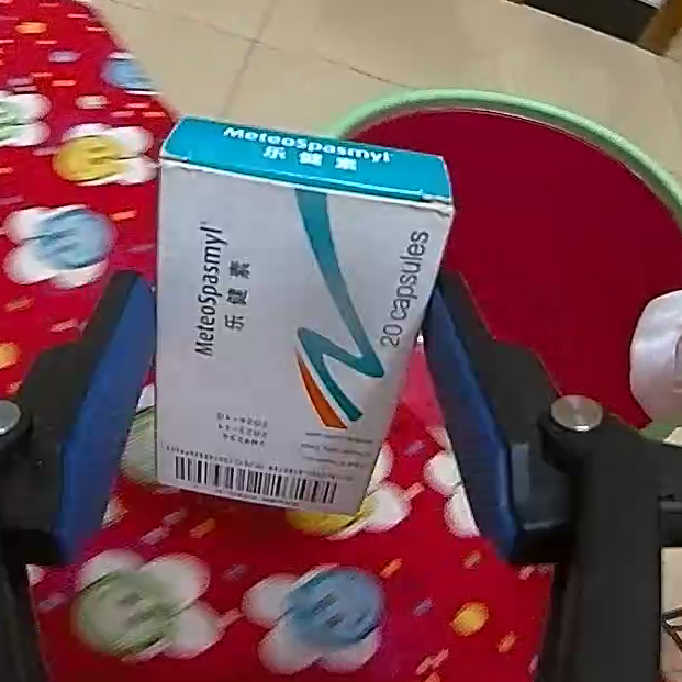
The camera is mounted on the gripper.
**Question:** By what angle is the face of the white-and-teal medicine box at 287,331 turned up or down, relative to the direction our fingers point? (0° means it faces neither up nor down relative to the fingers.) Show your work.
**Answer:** Normal (right, down, forward): (-0.06, 0.64, -0.76)
Fingers: (-0.07, -0.57, 0.82)
Result: down by 6 deg

